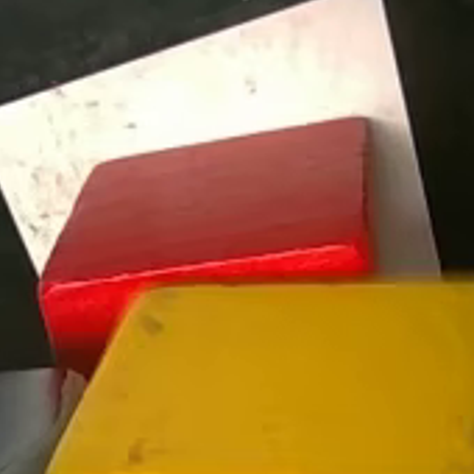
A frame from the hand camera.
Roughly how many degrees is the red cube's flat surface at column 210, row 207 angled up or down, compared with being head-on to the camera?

67° up

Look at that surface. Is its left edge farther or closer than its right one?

farther

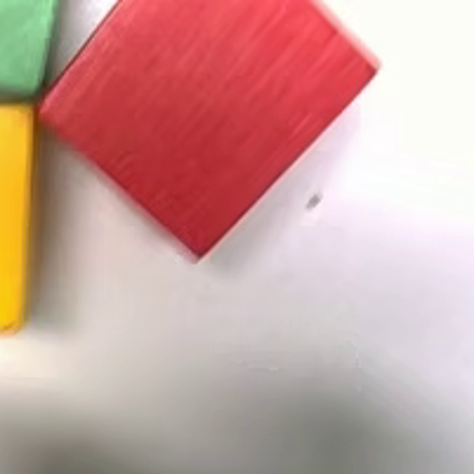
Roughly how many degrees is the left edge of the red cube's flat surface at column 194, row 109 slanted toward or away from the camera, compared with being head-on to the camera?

3° toward

